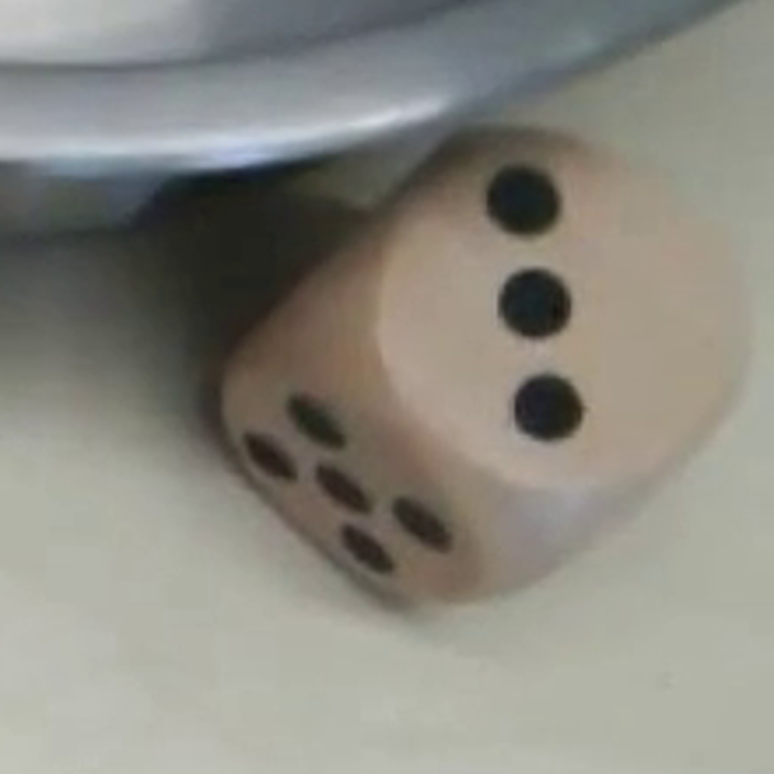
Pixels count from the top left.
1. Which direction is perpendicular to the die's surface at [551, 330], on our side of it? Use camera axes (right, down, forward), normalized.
[0.36, -0.24, -0.90]
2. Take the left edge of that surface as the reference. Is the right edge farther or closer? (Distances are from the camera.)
Farther
